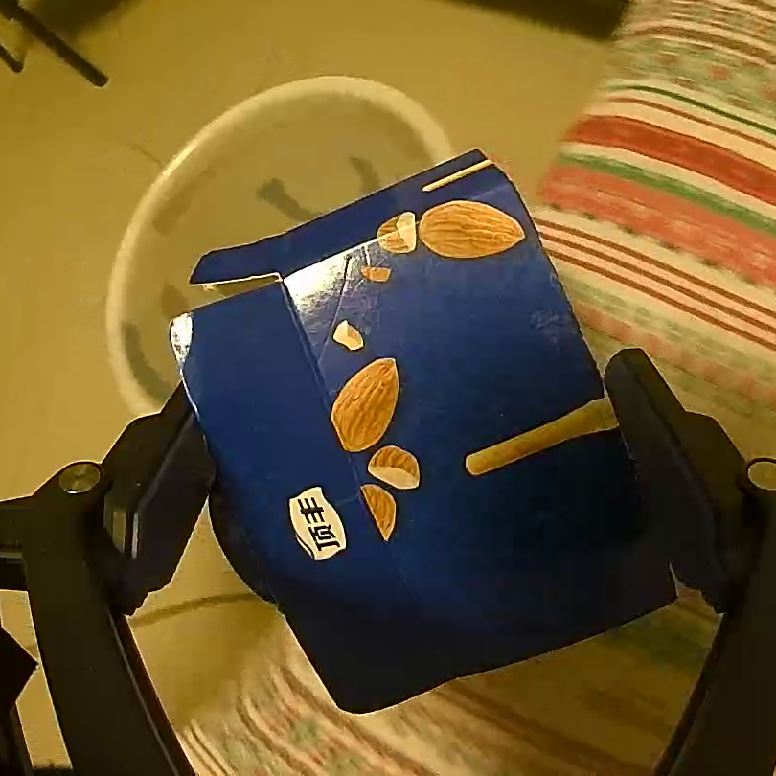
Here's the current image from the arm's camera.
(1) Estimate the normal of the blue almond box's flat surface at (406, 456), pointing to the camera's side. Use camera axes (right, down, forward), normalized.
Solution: x=-0.10, y=0.04, z=-0.99
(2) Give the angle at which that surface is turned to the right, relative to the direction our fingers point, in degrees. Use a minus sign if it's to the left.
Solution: -2
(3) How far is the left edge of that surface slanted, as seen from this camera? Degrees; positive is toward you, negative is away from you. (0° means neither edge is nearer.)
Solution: -4
